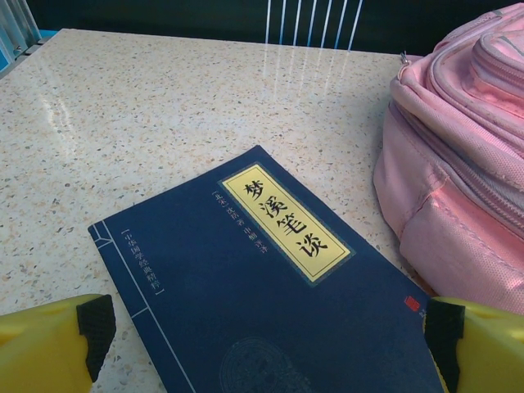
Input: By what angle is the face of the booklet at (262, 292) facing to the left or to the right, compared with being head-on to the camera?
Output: 2° right.
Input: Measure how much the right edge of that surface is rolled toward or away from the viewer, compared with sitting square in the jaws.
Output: 3° away.
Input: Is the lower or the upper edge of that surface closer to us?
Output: Lower.
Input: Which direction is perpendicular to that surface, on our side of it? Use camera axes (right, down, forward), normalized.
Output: (0.03, -0.66, -0.75)
